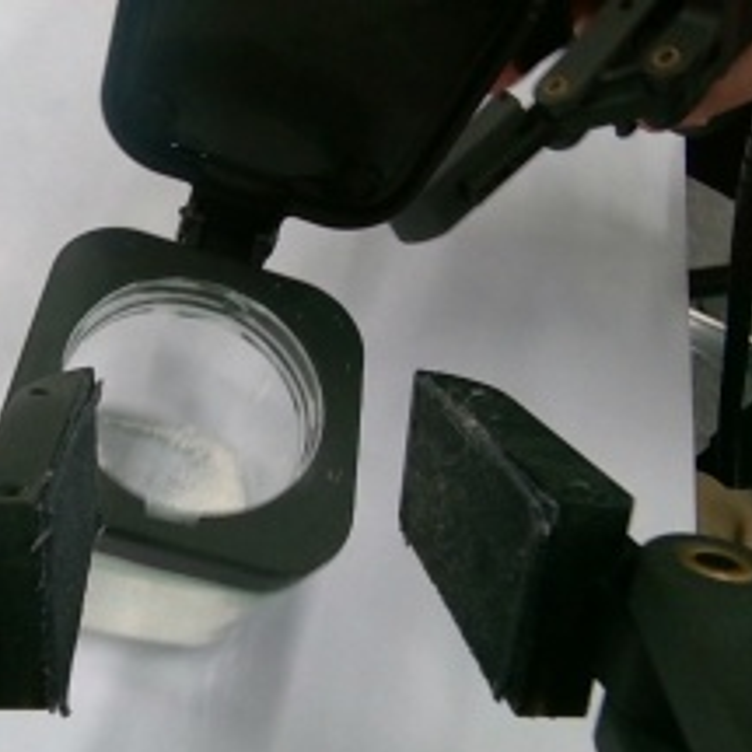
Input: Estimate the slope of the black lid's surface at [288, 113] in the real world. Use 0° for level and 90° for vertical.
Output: 86°
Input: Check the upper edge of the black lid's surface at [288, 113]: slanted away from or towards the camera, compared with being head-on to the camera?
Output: Towards
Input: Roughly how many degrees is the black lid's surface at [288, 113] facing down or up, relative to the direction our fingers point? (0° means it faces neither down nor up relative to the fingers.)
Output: Down by 39°
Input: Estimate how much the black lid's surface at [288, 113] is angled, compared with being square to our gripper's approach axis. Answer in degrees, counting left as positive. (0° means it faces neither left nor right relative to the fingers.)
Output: 15
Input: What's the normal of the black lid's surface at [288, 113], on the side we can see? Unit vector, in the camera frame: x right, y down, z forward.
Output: (-0.05, 0.79, -0.62)
